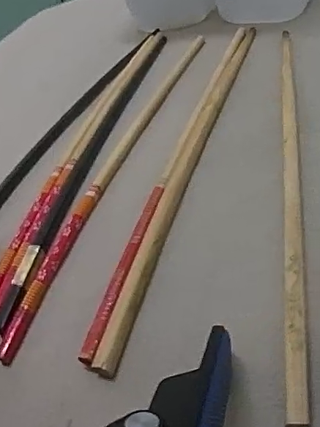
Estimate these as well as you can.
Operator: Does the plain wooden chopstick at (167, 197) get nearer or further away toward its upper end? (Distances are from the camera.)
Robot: Further away.
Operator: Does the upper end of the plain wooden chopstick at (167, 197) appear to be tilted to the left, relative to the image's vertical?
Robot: No.
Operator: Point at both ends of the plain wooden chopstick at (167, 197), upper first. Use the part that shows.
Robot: (249, 26) and (99, 374)
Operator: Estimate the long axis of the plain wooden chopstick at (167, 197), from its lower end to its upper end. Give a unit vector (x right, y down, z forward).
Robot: x=0.31, y=-0.73, z=0.61
